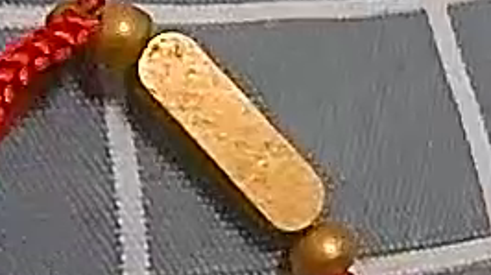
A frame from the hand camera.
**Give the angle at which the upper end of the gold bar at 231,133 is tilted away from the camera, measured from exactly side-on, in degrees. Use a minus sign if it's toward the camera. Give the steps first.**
Ends: upper 149,42; lower 312,224
Axis, lower to upper (right, down, forward): x=-0.67, y=-0.74, z=-0.01
Result: 0

